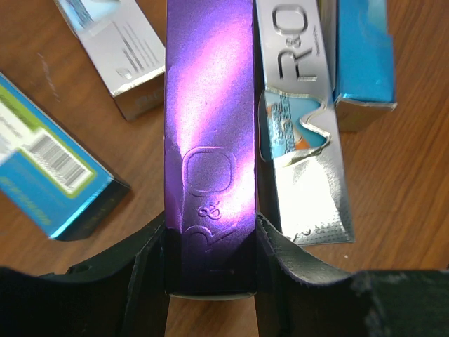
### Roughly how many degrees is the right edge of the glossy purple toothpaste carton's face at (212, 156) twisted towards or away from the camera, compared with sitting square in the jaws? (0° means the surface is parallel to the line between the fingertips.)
Away by 1°.

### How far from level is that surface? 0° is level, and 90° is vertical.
7°.

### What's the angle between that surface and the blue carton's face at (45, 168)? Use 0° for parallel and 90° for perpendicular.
6°.

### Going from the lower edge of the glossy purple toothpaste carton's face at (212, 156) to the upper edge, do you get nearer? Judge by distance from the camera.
No.

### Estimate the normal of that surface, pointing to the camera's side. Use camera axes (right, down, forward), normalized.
[0.01, -0.13, -0.99]

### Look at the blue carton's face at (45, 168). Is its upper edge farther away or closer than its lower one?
Farther away.

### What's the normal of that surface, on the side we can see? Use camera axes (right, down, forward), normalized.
[0.07, -0.23, -0.97]

